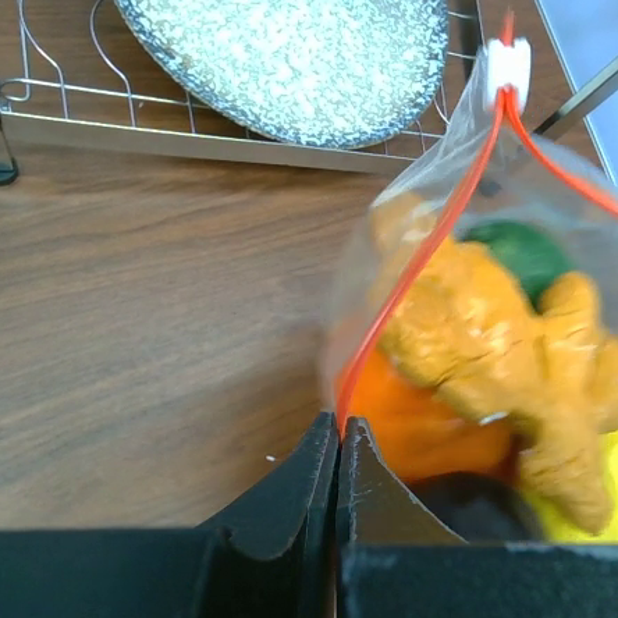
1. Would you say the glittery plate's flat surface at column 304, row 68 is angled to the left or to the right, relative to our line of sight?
to the right
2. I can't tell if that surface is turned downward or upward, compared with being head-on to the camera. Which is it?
upward
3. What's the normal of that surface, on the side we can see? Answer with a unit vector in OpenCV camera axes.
x=0.37, y=-0.20, z=-0.91
